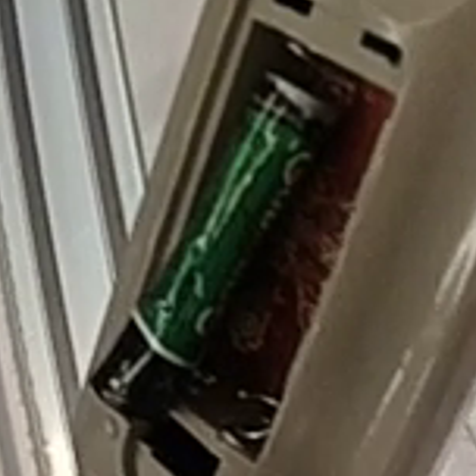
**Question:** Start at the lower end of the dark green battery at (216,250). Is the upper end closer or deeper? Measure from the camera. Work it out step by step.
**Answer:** Ends: upper (306,89); lower (125,410)
Axis, lower to upper (right, down, forward): x=0.47, y=-0.83, z=-0.31
Result: Closer

